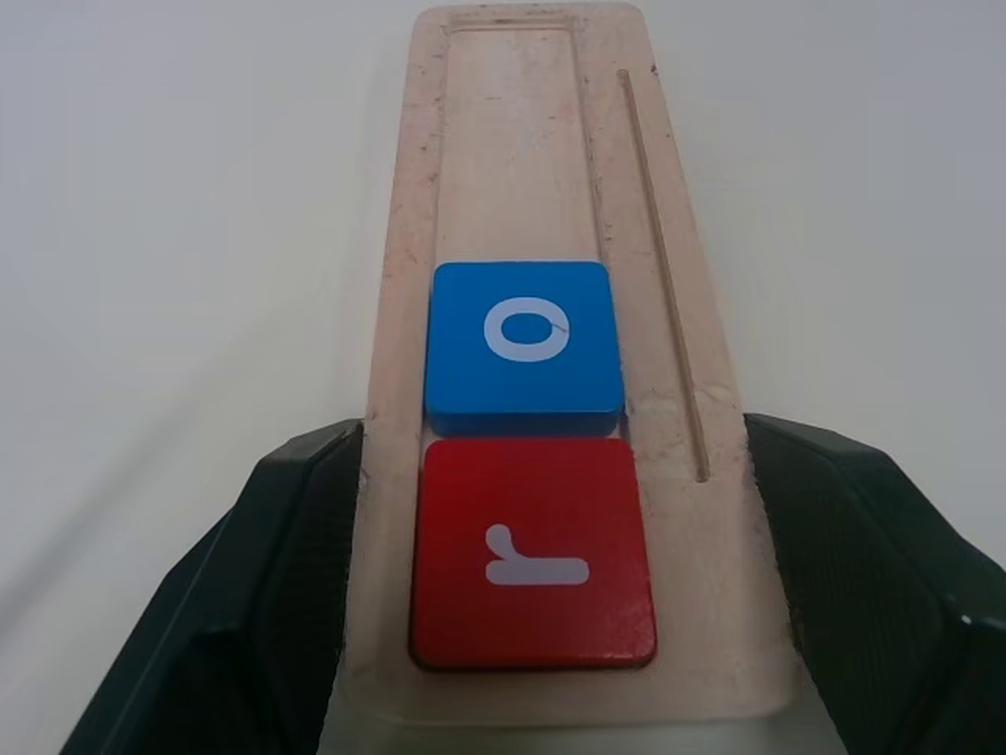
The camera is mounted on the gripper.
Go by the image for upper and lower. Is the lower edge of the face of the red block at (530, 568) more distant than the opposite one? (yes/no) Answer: No
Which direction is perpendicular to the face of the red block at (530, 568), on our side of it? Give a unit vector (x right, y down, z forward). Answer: (-0.01, -0.56, -0.83)
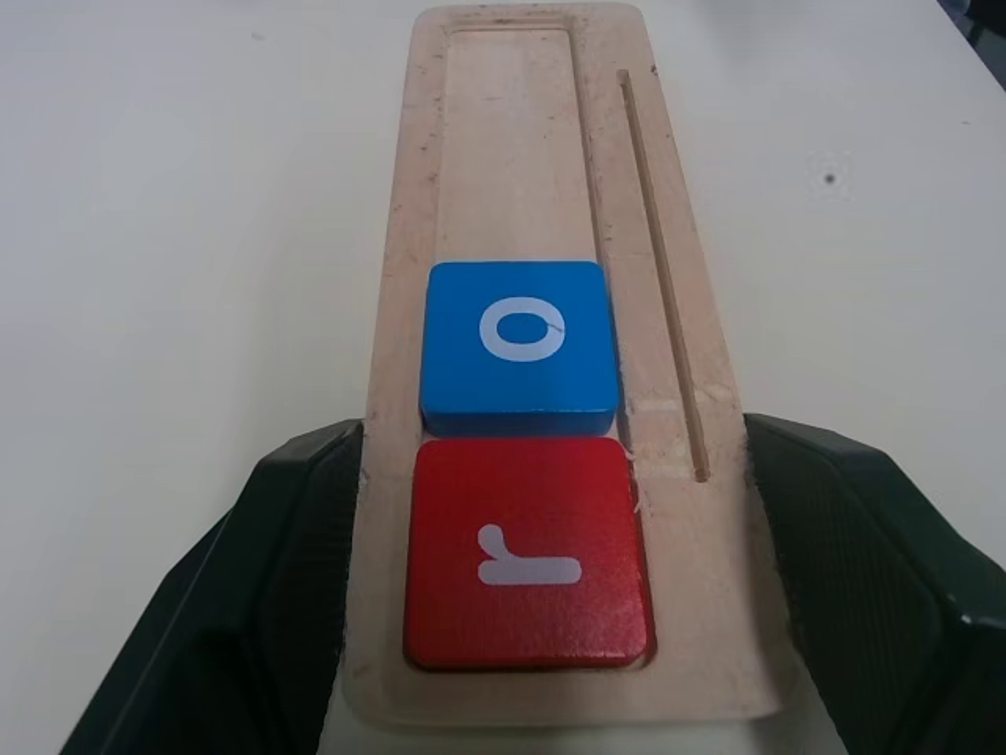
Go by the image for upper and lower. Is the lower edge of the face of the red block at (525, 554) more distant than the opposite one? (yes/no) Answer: No
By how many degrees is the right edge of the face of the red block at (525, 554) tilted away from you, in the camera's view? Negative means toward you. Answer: 7
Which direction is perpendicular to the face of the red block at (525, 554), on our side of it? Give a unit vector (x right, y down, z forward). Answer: (0.09, -0.58, -0.81)
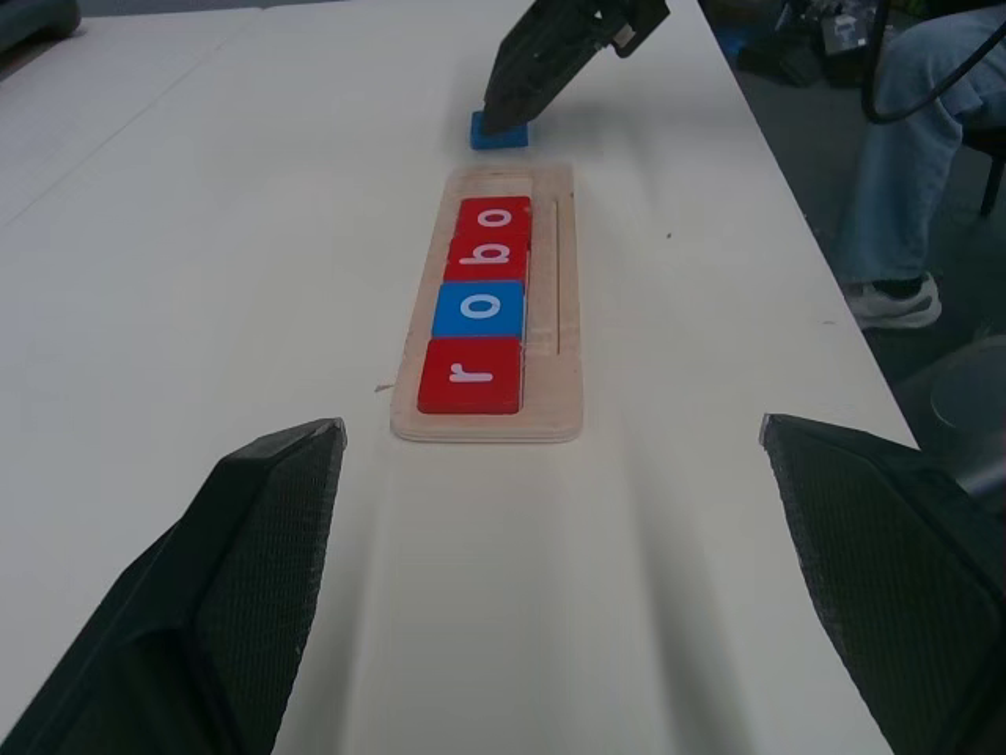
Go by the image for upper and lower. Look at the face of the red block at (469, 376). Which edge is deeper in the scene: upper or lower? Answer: Upper
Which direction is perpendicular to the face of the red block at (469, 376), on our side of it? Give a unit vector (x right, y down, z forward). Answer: (-0.06, -0.67, -0.74)
